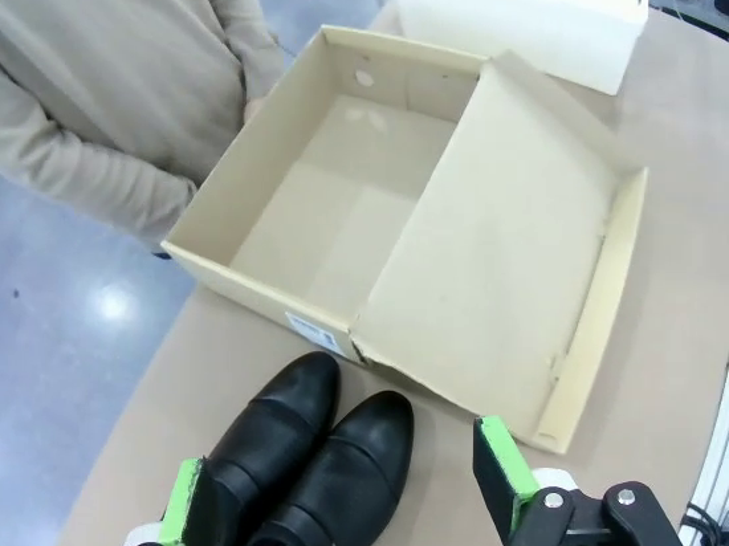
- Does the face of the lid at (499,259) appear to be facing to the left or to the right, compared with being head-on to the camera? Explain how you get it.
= Normal (right, down, forward): [0.38, -0.14, -0.91]
Result: Right
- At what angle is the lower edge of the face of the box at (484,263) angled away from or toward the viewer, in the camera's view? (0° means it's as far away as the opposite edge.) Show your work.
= Normal (right, down, forward): [0.38, -0.14, -0.92]
Result: 11° toward
